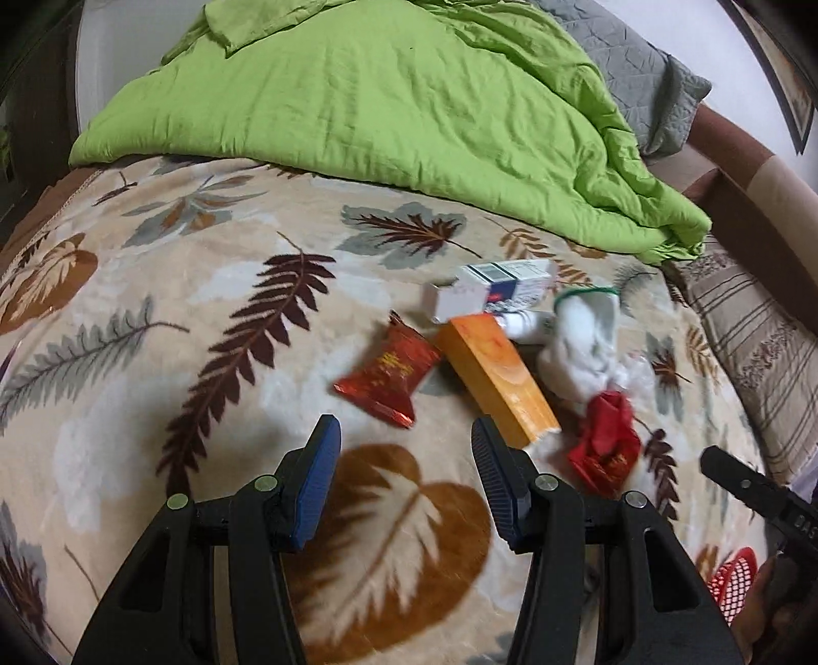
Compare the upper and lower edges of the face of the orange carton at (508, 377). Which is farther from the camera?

Upper

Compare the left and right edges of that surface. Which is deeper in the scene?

Right

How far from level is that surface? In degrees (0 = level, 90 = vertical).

8 degrees

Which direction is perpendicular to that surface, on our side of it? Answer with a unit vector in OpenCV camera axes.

(0.42, -0.62, -0.66)

